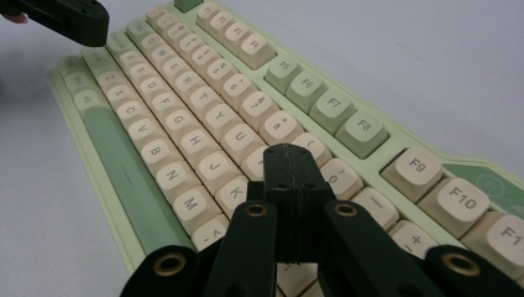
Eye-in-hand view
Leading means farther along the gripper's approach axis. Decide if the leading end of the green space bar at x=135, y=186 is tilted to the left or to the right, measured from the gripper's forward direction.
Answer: left
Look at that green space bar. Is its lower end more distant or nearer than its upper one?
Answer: nearer
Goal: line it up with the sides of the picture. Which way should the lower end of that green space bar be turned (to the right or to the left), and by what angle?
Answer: turn it 28° left
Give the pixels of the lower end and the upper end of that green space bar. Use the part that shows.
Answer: x=175, y=260 and x=93, y=108
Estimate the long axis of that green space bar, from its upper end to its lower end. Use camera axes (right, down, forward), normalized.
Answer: (0.61, 0.62, -0.49)
